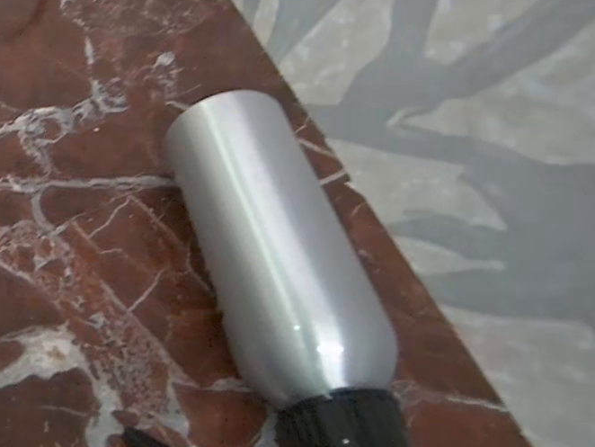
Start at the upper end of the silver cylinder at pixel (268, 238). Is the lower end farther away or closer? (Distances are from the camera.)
Closer

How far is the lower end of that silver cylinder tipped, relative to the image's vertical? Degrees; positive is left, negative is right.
-24

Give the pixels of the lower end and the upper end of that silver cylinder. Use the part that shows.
(338, 396) and (206, 99)

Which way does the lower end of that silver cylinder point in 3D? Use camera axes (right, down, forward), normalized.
[0.35, 0.83, -0.44]

